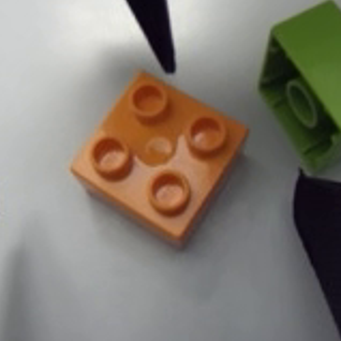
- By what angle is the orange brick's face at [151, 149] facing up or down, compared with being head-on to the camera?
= 21° up
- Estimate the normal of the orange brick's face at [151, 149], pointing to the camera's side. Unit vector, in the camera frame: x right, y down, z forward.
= x=-0.03, y=-0.31, z=-0.95
